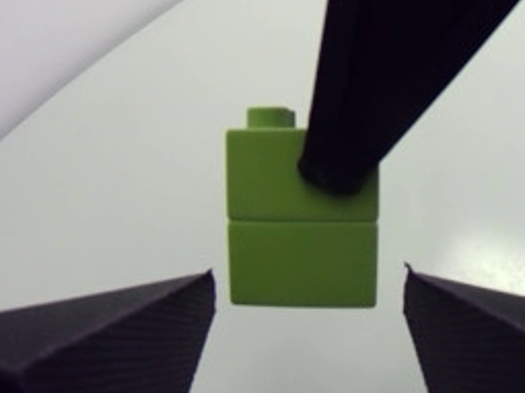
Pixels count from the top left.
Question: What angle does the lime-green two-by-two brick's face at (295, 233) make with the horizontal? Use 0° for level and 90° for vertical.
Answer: 47°

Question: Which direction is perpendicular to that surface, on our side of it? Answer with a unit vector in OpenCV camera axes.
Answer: [-0.12, 0.07, -0.99]

